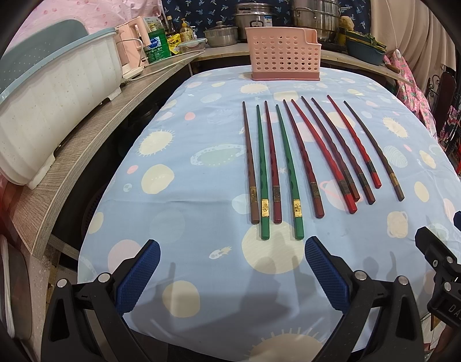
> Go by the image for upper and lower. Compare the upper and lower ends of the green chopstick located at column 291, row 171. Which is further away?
the upper end
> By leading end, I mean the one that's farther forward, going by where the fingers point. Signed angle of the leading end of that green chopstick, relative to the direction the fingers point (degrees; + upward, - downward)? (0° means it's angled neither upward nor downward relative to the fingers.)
37
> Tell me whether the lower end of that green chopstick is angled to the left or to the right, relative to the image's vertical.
to the right
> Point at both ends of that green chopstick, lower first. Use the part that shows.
column 300, row 239 and column 276, row 104
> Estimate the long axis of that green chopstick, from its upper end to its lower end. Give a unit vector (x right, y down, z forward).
(-0.09, 0.77, -0.63)
